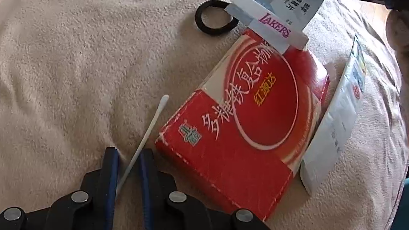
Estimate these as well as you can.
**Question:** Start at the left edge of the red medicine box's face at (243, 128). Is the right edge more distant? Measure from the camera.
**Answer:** yes

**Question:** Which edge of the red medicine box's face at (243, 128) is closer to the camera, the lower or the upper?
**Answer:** the lower edge

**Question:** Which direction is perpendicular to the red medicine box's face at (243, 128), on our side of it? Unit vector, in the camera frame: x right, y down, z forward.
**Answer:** [0.26, -0.34, -0.90]

